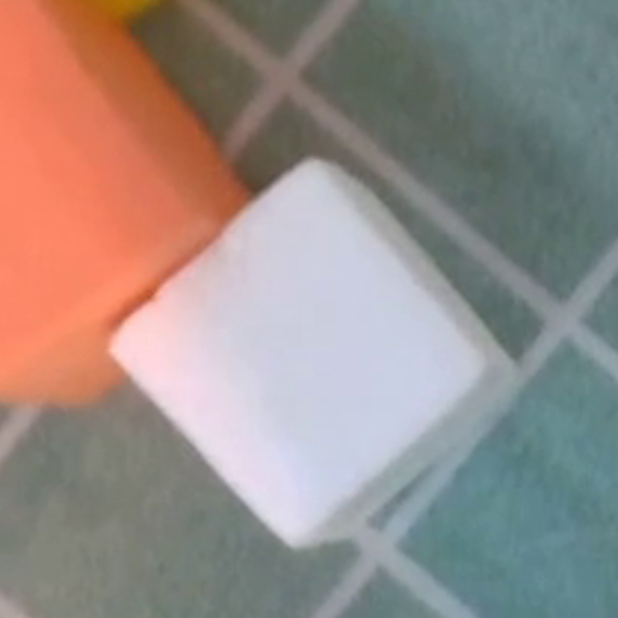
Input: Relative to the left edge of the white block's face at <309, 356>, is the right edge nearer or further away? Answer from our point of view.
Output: nearer
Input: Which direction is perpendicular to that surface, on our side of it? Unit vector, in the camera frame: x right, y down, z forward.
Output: (-0.21, -0.07, -0.98)
